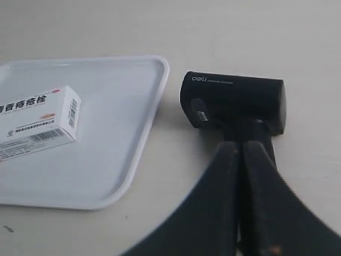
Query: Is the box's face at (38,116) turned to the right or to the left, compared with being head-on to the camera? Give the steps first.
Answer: Normal (right, down, forward): x=-0.32, y=-0.53, z=-0.79
Result: To the left.
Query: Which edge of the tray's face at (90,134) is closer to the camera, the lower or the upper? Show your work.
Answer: Normal (right, down, forward): x=-0.32, y=-0.54, z=-0.77
Result: The lower edge.
